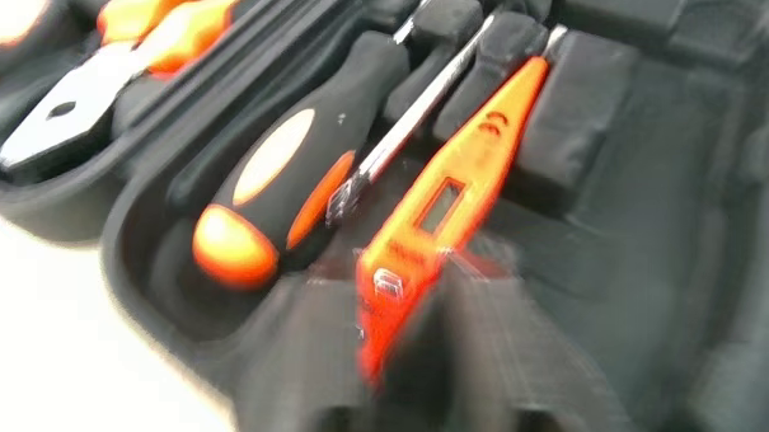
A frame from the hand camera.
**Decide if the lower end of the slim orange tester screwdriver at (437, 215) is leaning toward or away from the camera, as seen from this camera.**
Toward

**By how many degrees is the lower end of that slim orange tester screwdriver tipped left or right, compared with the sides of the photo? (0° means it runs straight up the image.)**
33 deg left

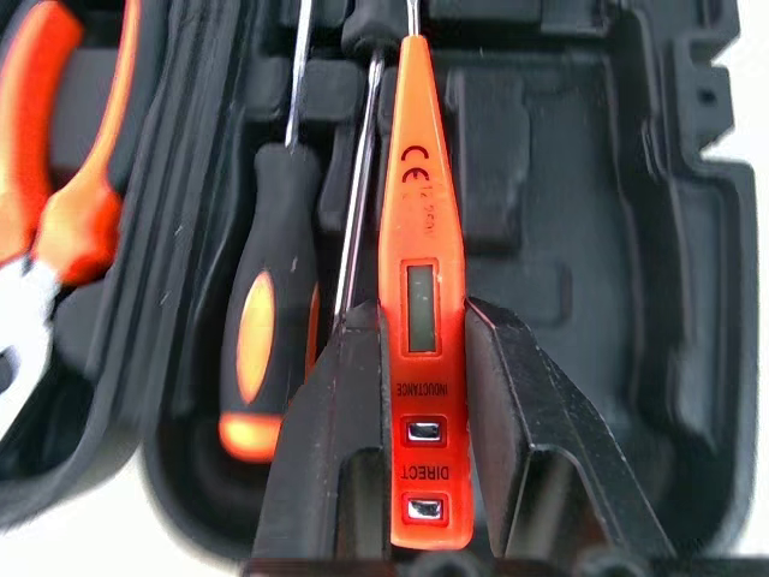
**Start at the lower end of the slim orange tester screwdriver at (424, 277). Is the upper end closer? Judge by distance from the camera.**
Nope

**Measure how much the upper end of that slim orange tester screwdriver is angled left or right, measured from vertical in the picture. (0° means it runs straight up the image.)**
2 deg left

